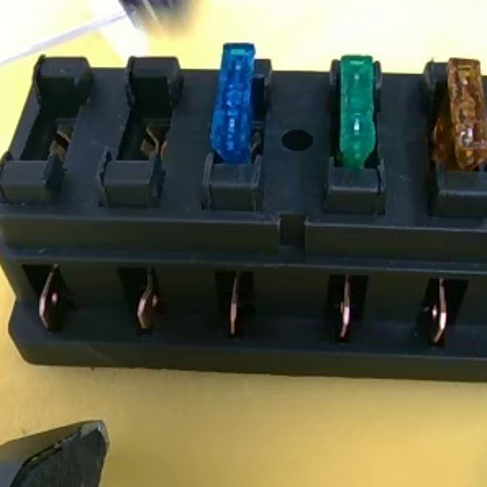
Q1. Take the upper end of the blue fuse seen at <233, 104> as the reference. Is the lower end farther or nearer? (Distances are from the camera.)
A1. Nearer

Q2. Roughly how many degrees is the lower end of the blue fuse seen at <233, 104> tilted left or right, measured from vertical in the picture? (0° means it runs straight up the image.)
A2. Left by 5°

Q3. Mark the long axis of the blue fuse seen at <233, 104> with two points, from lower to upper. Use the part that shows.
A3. <228, 163> and <239, 42>

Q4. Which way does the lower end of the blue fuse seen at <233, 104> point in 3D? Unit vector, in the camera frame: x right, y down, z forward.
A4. [-0.06, 0.83, -0.56]

